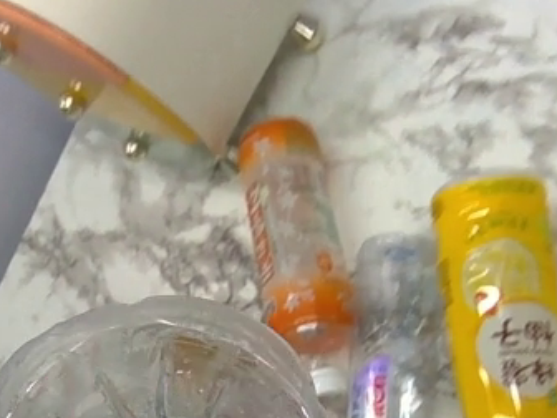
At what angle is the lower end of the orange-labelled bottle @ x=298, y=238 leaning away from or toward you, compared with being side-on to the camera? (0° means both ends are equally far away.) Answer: toward me by 33 degrees
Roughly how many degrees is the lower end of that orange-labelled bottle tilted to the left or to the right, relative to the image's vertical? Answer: to the right by 10 degrees
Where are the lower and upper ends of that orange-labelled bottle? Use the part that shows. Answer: x=317, y=355 and x=277, y=117
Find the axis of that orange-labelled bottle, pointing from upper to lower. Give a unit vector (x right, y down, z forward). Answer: x=0.14, y=0.81, z=-0.56
